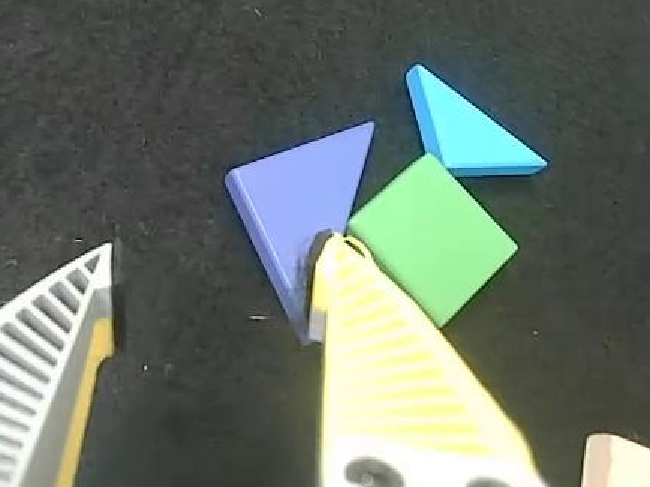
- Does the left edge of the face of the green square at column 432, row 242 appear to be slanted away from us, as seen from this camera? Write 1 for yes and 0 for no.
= 0
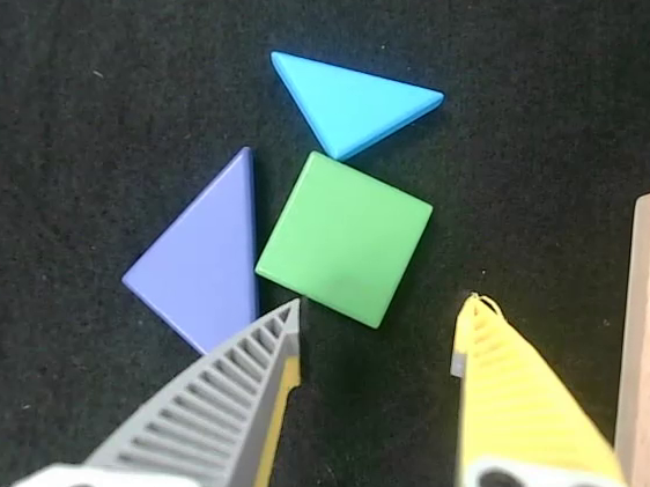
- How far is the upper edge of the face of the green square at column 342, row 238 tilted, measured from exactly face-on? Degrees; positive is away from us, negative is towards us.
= 4
